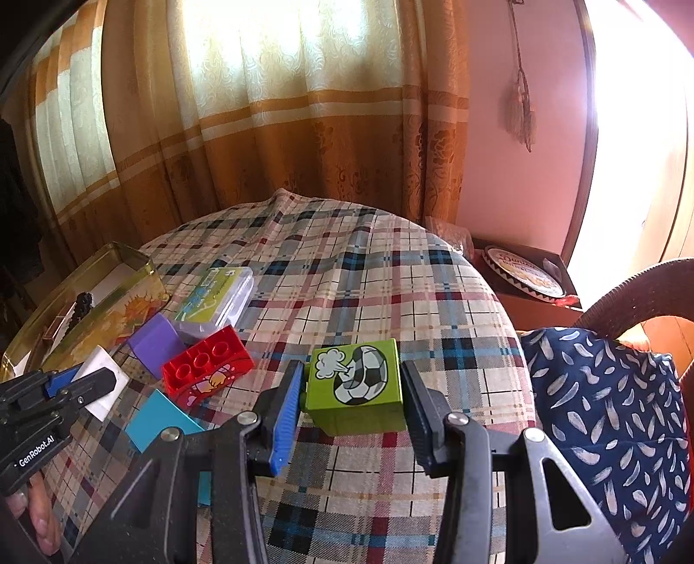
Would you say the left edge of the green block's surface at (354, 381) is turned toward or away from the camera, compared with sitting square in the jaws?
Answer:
away from the camera
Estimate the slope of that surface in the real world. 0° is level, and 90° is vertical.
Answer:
7 deg
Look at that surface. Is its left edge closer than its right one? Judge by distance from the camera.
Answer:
no
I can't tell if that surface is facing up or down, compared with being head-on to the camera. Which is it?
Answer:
up
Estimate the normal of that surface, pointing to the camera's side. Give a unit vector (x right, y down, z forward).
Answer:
(-0.26, -0.77, -0.58)
